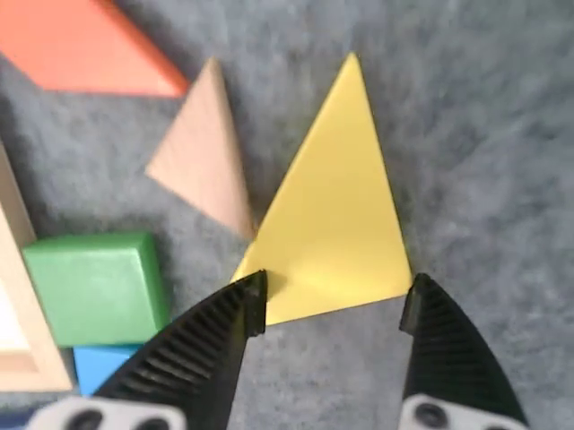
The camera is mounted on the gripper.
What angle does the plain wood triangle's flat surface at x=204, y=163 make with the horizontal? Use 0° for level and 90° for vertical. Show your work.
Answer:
Normal (right, down, forward): x=-0.06, y=0.46, z=-0.89
Up: x=-0.05, y=0.47, z=-0.88
Result: 1 deg
